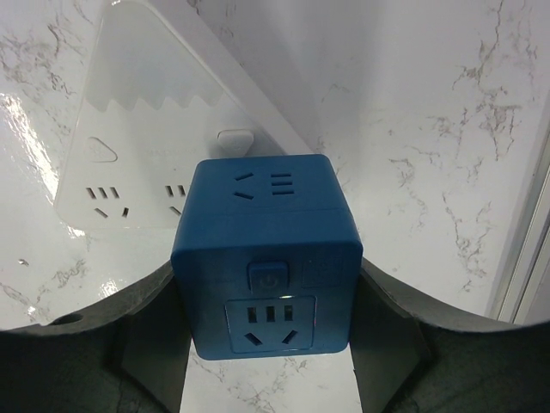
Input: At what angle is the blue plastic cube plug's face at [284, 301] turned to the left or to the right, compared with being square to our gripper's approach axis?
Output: 2 degrees to the right
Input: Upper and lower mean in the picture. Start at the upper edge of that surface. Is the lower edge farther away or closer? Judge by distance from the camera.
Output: farther away
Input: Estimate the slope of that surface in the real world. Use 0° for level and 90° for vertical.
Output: 5 degrees
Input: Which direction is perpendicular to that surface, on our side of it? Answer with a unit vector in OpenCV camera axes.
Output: [0.05, 0.51, -0.86]
